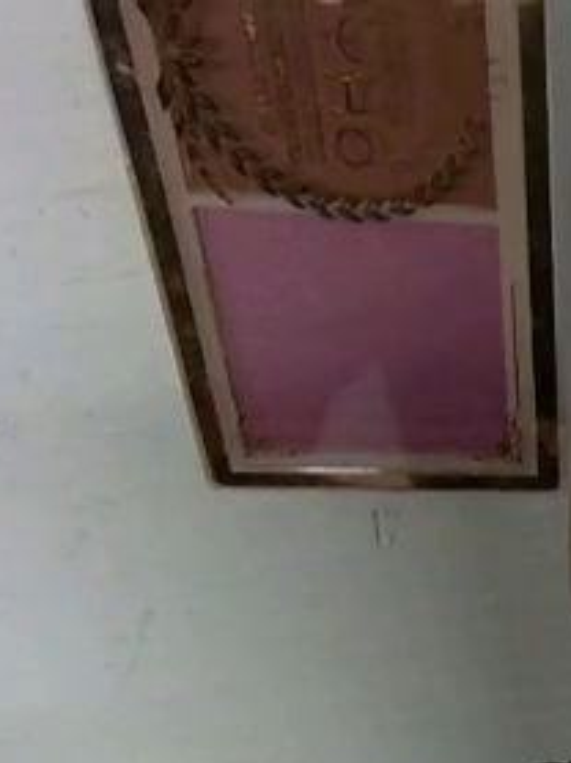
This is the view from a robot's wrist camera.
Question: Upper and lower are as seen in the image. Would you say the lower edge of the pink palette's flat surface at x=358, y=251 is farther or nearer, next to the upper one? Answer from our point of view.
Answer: Farther

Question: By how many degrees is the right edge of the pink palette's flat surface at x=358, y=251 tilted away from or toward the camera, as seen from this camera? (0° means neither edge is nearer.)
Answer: Toward by 11°

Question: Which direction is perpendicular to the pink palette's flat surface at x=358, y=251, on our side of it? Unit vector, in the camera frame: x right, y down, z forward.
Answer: [-0.23, 0.43, -0.87]

